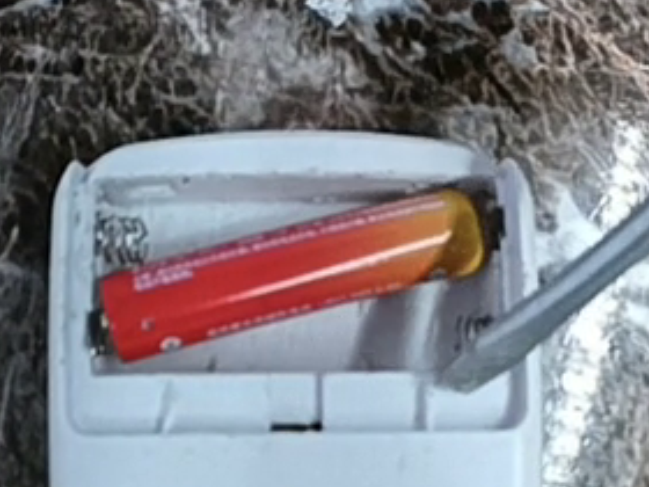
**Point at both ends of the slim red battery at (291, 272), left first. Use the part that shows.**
(88, 328) and (496, 222)

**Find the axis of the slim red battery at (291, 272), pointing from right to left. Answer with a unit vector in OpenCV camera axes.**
x=-0.96, y=0.24, z=-0.14

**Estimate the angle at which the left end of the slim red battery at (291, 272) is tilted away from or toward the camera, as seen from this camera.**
Toward by 6°.

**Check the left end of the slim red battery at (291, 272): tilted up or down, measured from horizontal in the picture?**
Down.

